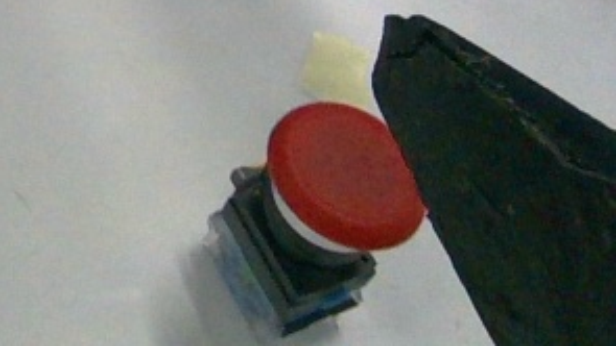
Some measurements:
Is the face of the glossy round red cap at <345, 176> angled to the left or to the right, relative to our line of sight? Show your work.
Normal (right, down, forward): [0.28, -0.48, -0.83]
Result: to the right

